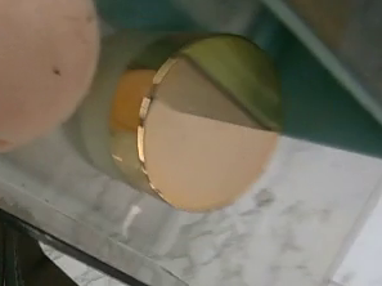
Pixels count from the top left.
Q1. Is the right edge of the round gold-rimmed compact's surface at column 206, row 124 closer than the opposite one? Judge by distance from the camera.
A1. No

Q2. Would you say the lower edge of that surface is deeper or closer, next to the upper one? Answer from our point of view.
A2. Deeper

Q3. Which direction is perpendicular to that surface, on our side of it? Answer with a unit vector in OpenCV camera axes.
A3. (0.61, 0.21, -0.77)

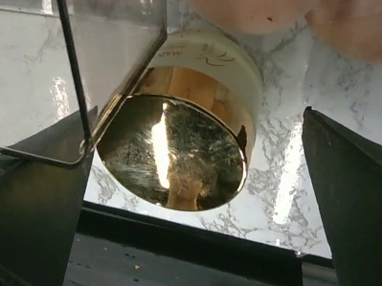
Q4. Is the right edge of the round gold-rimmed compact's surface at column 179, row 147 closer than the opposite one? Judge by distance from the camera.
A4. Yes

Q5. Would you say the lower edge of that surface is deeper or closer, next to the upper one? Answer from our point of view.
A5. Deeper

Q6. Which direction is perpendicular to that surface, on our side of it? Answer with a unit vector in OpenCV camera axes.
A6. (-0.21, 0.64, -0.74)

